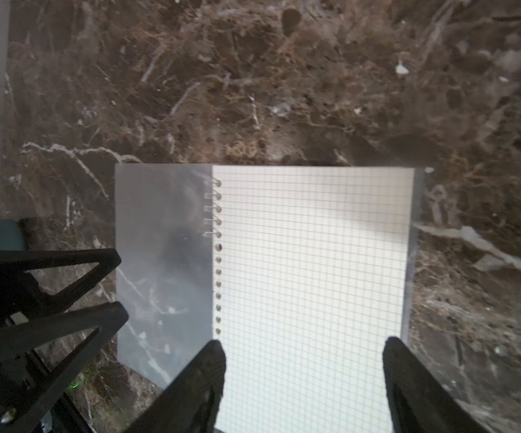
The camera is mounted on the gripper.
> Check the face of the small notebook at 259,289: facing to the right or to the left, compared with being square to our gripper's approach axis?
To the left
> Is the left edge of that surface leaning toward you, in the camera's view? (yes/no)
No
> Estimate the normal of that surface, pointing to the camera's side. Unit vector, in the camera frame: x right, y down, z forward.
[-0.56, 0.06, -0.82]
